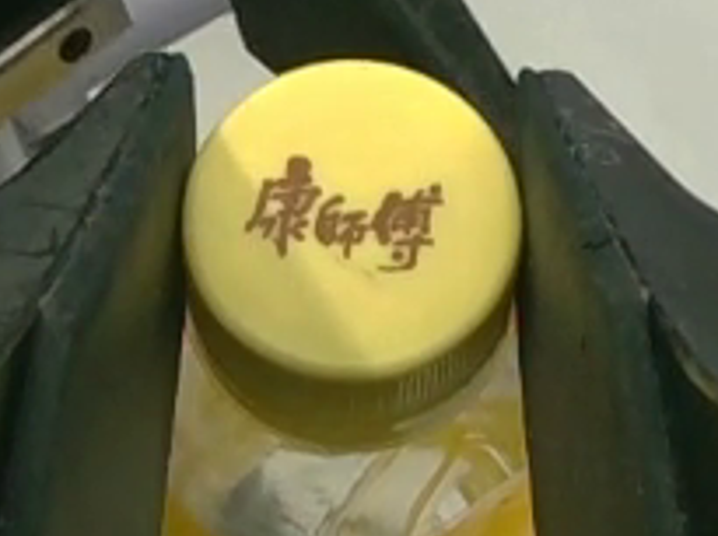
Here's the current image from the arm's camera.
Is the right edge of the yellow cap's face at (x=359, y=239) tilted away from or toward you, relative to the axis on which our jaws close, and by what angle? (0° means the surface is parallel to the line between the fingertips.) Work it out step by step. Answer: Normal (right, down, forward): [0.07, -0.39, -0.92]
Line between the fingertips: [1.00, 0.00, -0.01]
Result: 5 degrees away
